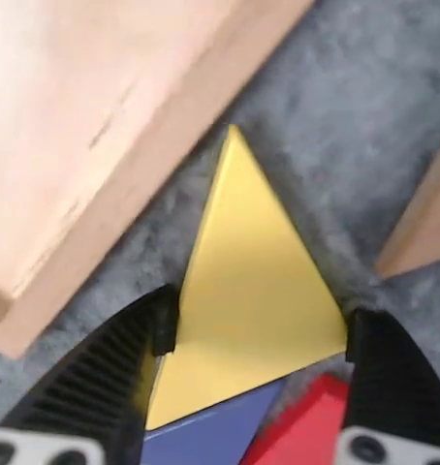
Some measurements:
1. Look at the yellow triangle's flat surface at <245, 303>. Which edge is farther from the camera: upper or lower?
lower
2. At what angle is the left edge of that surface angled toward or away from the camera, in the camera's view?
1° away
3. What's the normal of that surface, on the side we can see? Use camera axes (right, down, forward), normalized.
[-0.06, 0.48, -0.88]
